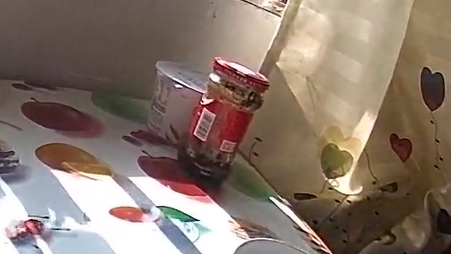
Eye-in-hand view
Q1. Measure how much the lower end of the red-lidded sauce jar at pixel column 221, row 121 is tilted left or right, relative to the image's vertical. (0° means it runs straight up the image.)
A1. Left by 24°

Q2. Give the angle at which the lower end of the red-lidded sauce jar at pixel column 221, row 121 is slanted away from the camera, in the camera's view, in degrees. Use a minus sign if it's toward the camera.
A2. 16

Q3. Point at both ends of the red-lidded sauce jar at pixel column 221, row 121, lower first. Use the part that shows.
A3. column 196, row 177 and column 245, row 66

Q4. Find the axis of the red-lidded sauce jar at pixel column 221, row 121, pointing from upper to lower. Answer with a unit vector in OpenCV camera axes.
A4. x=-0.41, y=0.87, z=0.27

